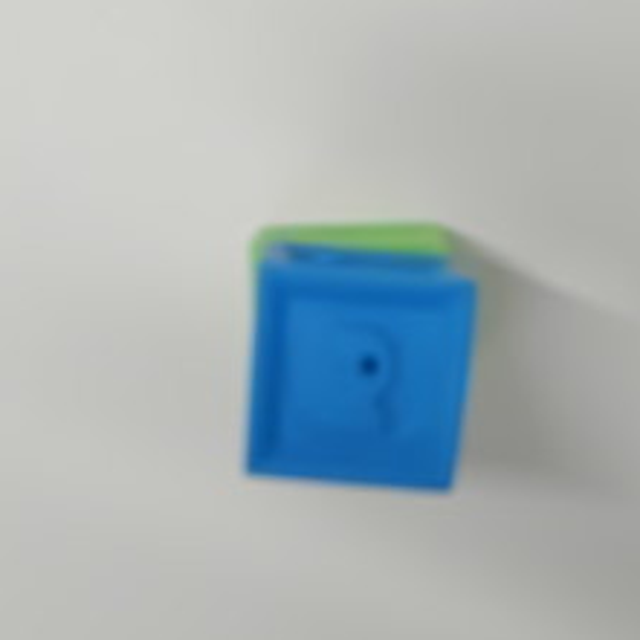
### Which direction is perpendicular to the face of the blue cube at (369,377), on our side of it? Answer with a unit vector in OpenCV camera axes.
[0.04, 0.10, -0.99]

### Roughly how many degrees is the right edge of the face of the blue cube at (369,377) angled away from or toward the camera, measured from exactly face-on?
away by 4°

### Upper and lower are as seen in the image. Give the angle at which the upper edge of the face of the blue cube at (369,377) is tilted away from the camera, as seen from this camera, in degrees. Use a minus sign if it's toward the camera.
-8

